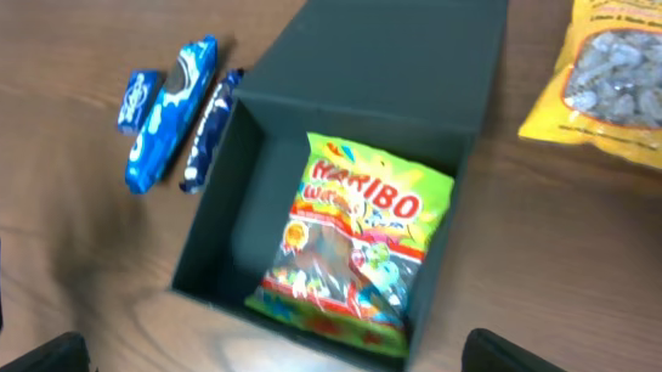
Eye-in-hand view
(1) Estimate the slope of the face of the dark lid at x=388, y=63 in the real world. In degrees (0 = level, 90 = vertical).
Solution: 26°.
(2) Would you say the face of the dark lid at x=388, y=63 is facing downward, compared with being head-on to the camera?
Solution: No.
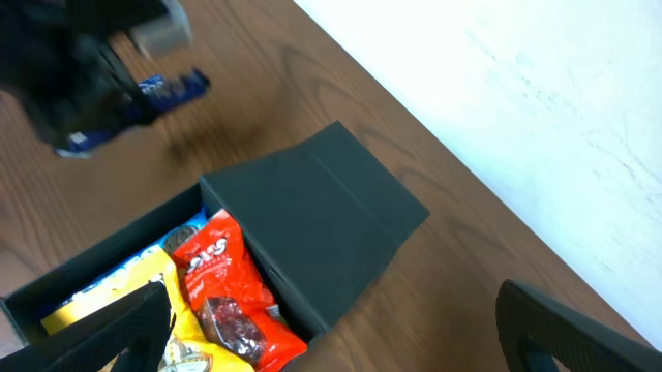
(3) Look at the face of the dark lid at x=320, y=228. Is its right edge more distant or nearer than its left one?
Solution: More distant.
